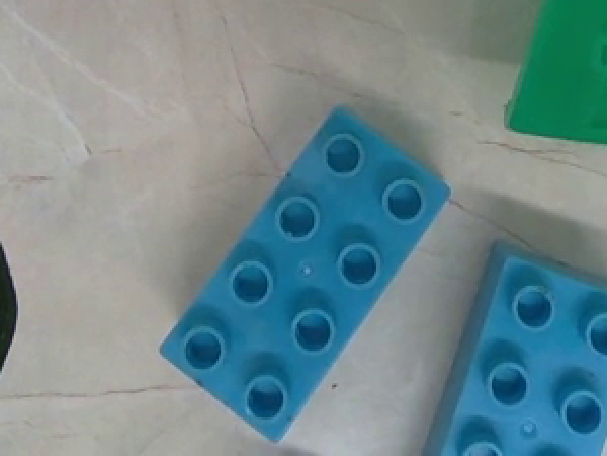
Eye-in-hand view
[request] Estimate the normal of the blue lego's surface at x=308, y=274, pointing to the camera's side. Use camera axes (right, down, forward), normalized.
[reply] x=-0.10, y=0.12, z=-0.99
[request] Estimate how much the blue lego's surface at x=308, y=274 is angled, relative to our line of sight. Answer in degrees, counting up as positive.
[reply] -10
